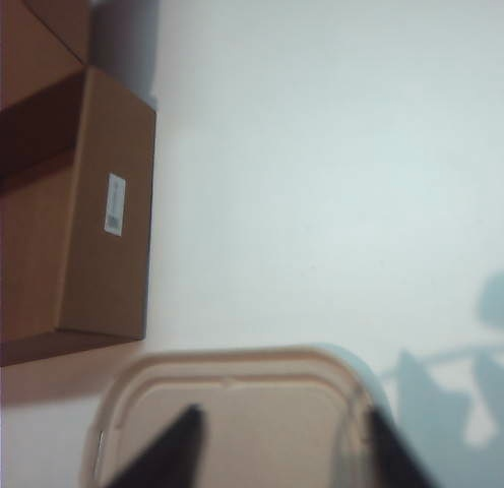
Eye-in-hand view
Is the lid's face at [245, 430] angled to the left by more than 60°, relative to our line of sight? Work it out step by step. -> Normal (right, down, forward): (-0.60, -0.24, -0.76)
Result: no
